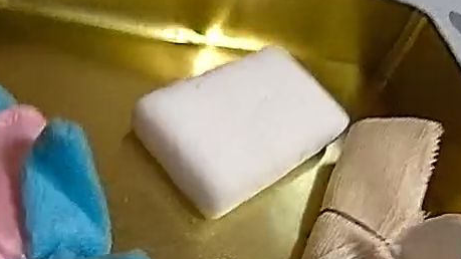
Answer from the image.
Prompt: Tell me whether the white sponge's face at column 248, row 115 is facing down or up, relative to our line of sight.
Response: Up

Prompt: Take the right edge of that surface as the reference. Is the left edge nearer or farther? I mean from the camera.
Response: Nearer

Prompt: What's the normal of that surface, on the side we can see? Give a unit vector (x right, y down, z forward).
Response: x=0.45, y=-0.54, z=-0.71

